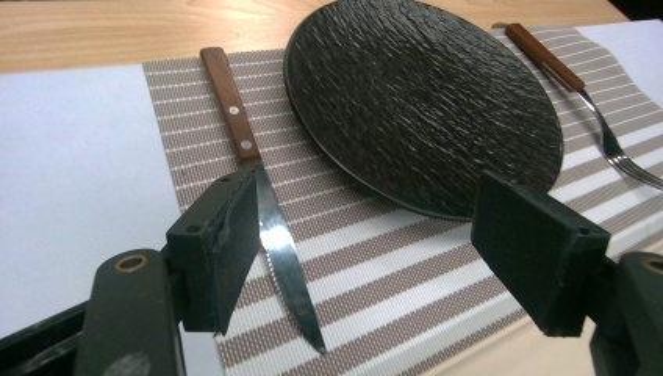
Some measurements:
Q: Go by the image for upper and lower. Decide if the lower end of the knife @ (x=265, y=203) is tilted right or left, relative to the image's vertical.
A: right
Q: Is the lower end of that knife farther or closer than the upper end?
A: closer
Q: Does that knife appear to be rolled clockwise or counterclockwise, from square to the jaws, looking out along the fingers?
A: counterclockwise
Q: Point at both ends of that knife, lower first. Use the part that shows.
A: (x=317, y=356) and (x=213, y=47)
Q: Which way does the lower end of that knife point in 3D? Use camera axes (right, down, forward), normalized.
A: (0.36, 0.88, -0.30)
